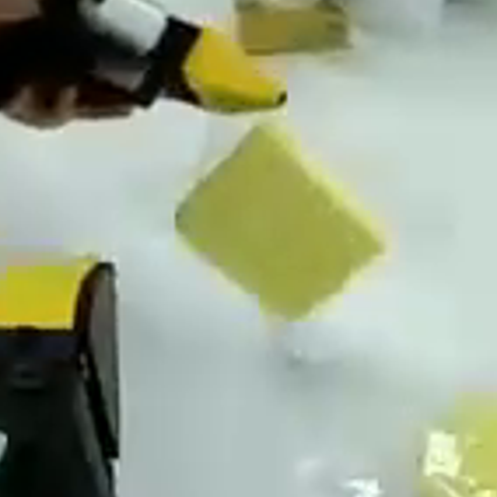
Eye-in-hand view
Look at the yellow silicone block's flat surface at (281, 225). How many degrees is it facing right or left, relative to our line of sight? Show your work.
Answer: Normal (right, down, forward): x=-0.14, y=0.32, z=-0.94
Result: 6 degrees left
